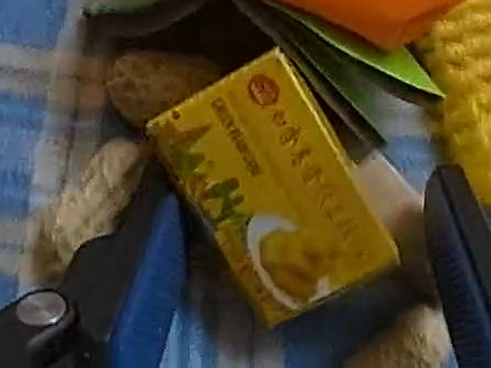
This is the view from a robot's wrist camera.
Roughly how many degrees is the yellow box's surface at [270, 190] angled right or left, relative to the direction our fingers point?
3° left
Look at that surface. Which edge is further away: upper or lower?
Lower
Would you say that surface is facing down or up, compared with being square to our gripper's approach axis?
Up
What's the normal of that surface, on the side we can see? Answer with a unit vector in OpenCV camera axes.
(-0.14, 0.19, -0.97)
